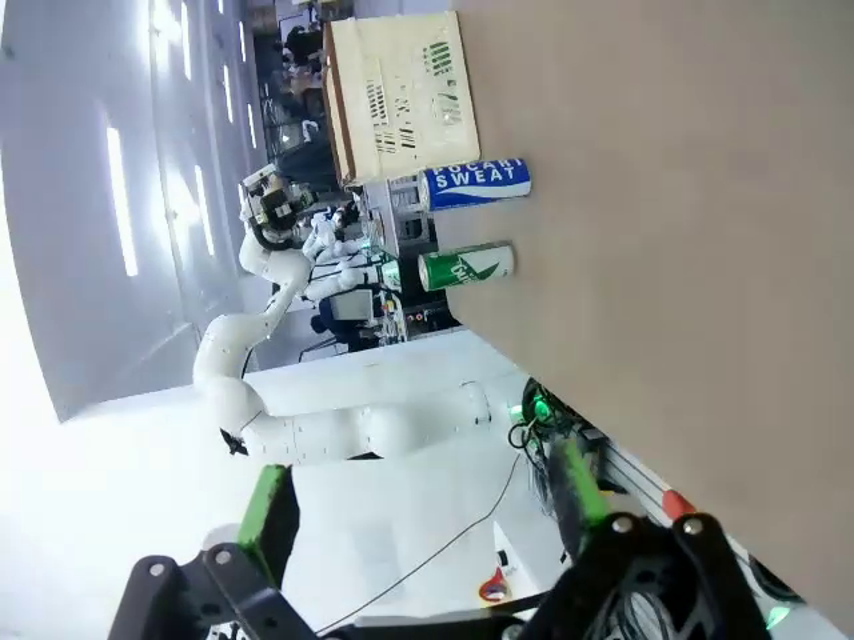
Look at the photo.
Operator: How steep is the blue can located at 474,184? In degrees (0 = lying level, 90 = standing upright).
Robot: 87 degrees.
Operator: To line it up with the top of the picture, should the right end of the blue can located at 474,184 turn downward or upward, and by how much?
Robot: Turn it downward by 10 degrees.
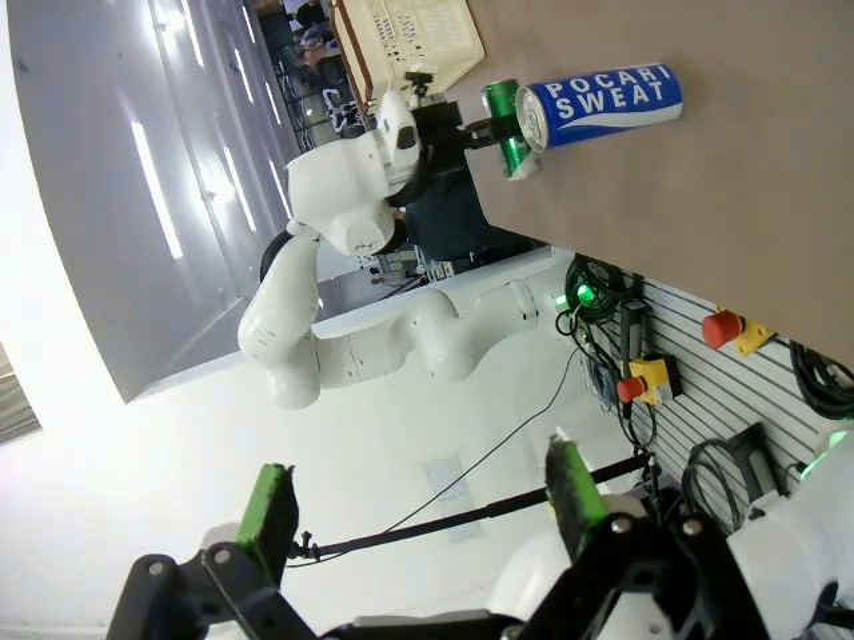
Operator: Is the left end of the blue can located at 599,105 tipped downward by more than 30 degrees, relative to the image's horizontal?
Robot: Nope.
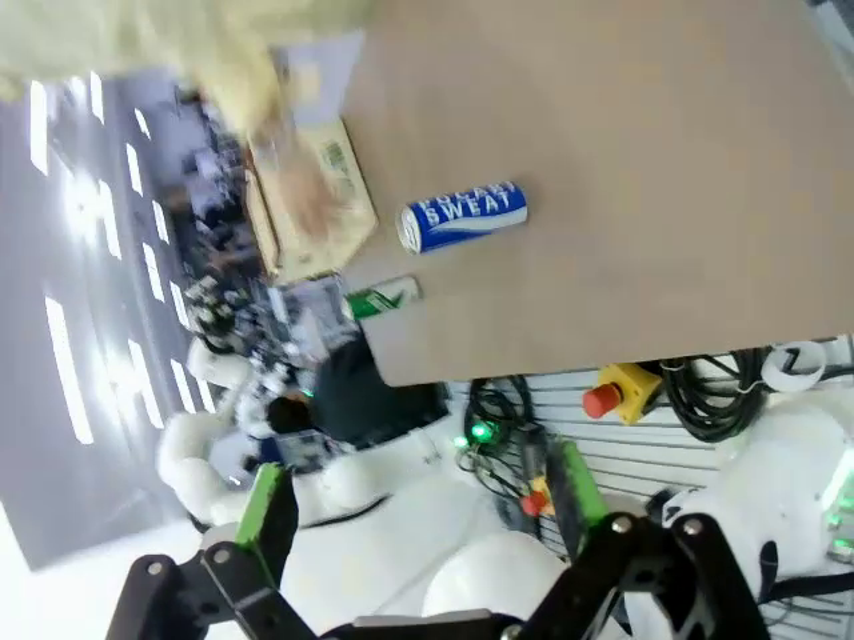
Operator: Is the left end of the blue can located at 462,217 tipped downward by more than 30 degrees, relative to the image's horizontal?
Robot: Nope.
